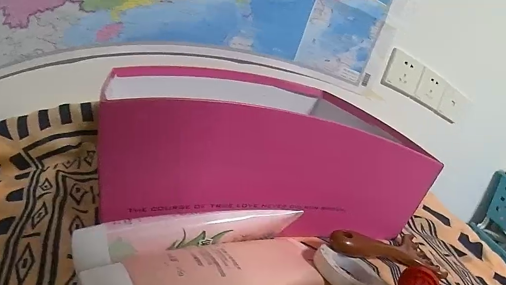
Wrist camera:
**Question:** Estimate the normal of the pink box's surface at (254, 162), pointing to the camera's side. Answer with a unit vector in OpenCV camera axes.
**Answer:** (0.34, 0.37, -0.86)

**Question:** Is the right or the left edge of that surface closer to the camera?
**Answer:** Left

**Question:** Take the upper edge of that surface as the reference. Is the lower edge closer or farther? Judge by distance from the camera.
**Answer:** Farther

